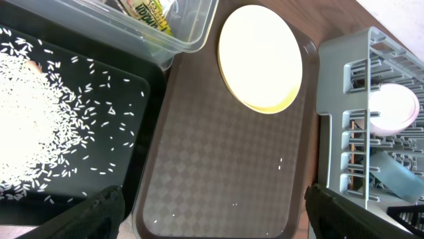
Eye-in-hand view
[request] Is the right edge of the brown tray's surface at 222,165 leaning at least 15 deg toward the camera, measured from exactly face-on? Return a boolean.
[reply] False
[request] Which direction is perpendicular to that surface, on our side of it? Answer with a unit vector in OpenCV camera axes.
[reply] [0.48, -0.05, -0.87]
